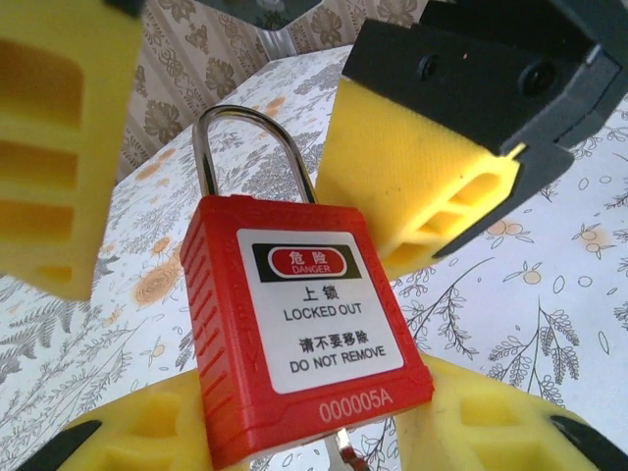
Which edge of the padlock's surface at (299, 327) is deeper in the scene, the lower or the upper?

the upper edge

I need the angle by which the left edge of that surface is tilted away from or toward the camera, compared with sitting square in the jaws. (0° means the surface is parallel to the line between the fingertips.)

toward the camera by 26°

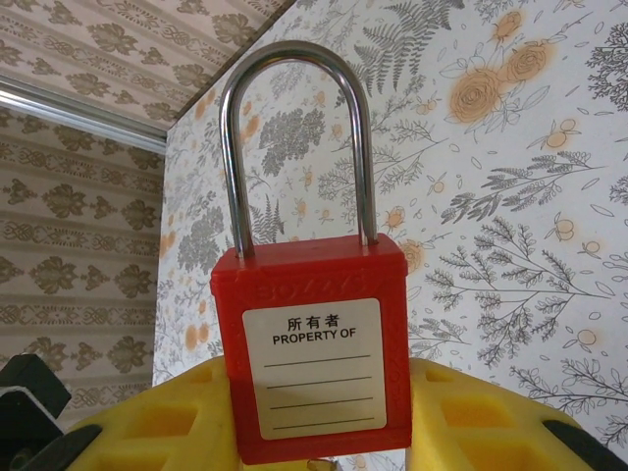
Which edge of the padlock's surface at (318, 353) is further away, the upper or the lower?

the lower edge

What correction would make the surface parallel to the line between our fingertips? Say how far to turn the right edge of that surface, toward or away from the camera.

turn it toward the camera by 1°

